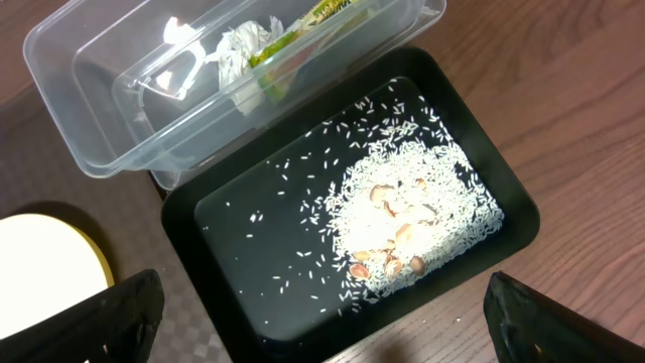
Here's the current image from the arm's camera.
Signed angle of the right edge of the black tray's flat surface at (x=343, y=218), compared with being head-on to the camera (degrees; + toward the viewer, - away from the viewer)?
4
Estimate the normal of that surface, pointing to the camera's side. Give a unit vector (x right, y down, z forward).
x=-0.14, y=-0.09, z=-0.99
